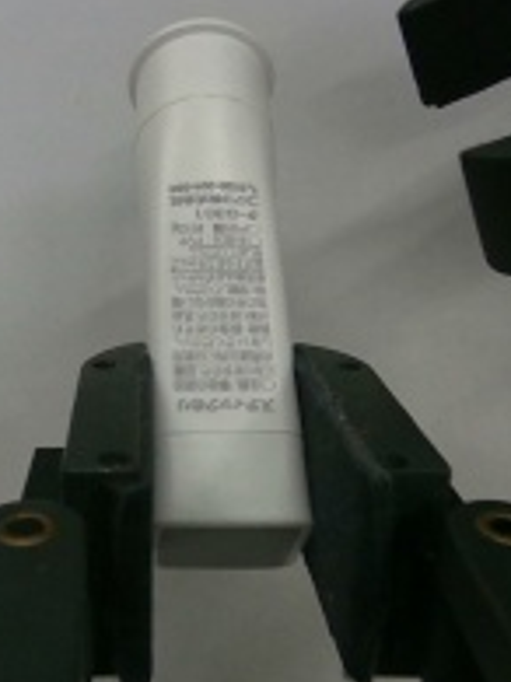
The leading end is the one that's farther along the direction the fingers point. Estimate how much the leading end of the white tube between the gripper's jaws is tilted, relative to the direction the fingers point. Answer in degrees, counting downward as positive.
-42
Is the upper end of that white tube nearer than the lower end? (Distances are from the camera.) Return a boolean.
False
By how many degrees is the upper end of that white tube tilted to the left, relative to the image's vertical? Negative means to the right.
5
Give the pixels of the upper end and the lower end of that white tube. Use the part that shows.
x=192, y=21 and x=238, y=566
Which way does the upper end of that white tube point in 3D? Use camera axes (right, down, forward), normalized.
x=-0.10, y=-0.85, z=0.52
